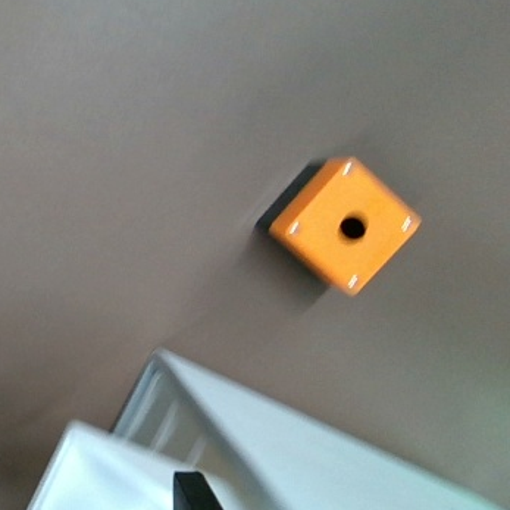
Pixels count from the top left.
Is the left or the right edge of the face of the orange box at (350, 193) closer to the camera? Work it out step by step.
Normal (right, down, forward): (0.35, 0.15, -0.92)
Result: left

